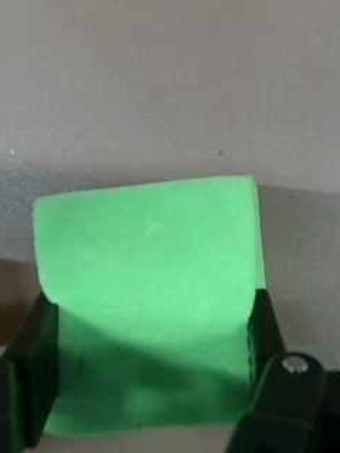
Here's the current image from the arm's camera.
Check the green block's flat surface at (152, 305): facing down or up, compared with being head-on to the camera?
down
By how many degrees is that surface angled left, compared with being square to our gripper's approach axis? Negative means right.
6
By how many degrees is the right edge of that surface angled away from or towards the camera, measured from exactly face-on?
10 degrees towards the camera
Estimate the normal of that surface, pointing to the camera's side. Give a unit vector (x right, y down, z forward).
[-0.13, 0.11, -0.98]
